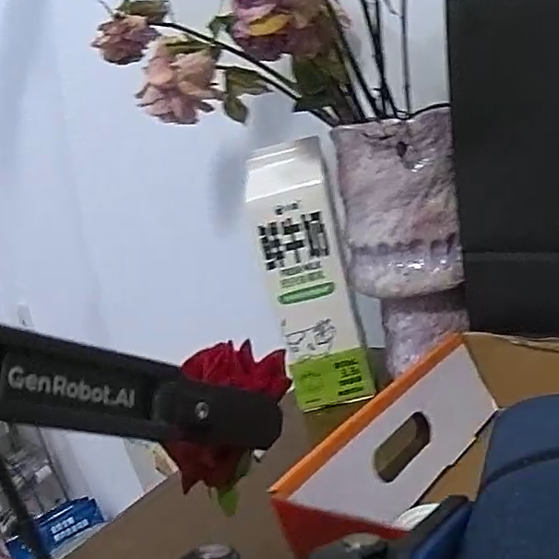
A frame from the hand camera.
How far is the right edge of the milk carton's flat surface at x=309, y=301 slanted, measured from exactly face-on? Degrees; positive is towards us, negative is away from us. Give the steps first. Normal (right, down, forward): x=-0.17, y=0.24, z=-0.96
Result: 7
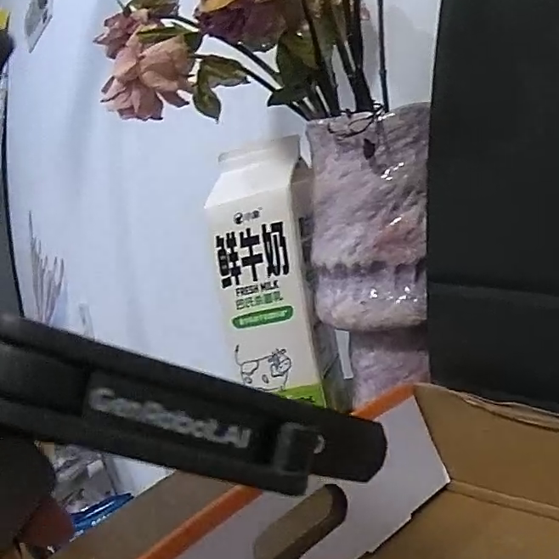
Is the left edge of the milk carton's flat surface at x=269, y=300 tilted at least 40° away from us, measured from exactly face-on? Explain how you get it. Normal (right, down, forward): x=-0.31, y=0.20, z=-0.93
Result: No.
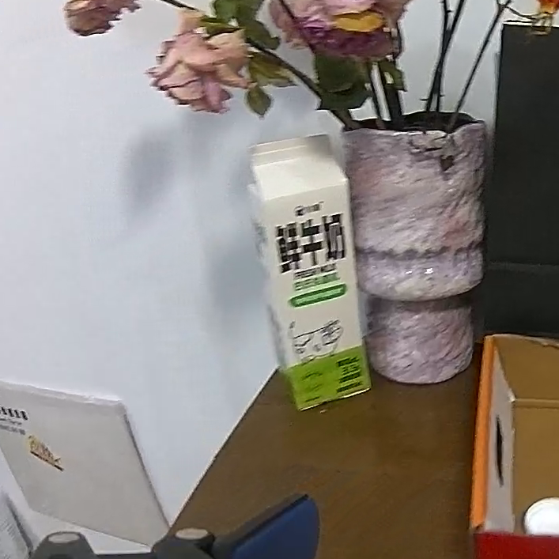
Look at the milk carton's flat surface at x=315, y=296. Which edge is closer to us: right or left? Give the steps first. Normal (right, down, forward): x=0.22, y=0.31, z=-0.92
Result: The left edge.
